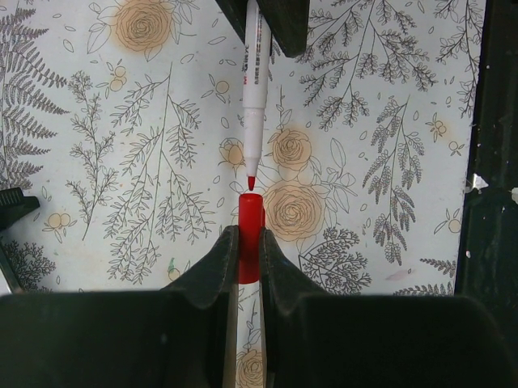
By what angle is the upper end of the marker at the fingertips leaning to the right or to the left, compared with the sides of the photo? 3 deg to the right
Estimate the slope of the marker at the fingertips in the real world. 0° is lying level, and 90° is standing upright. 21 deg
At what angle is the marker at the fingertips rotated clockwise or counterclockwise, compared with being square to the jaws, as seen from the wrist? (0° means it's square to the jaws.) 3 deg clockwise
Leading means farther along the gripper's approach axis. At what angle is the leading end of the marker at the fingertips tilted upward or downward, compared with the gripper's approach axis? 56 deg upward
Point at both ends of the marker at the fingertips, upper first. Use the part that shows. 259,0 and 250,190
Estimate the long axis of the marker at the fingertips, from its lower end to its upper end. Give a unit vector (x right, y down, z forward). (0.05, -0.96, -0.27)
